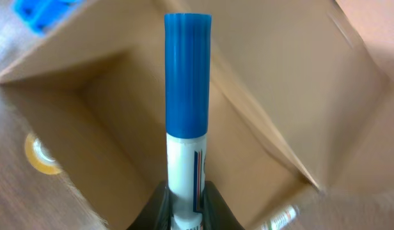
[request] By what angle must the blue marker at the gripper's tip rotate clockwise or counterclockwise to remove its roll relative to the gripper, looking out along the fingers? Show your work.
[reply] Ends: upper (189,13); lower (183,229)
Axis, lower to upper (right, down, forward): [0.04, -0.96, -0.27]
Fingers: [-0.03, -0.42, 0.91]
Result: Turn it CCW by 1 degree
